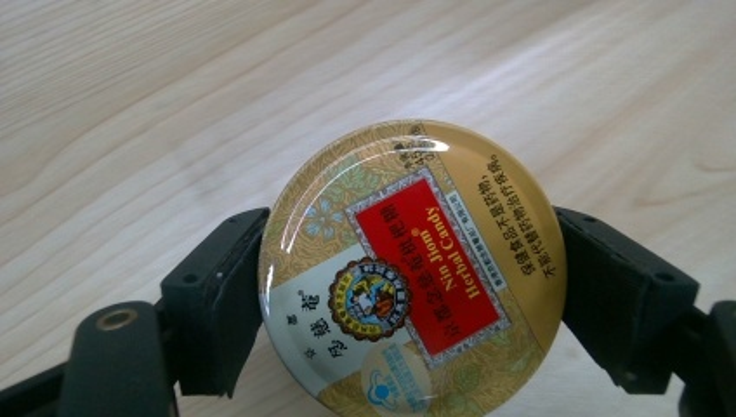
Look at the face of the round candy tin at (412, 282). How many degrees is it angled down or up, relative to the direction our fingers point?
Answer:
19° up.
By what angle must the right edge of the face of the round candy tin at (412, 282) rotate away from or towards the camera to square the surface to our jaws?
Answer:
Turn it 3° towards the camera.
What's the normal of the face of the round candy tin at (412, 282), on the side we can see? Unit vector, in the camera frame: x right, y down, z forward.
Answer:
x=0.04, y=-0.02, z=-1.00
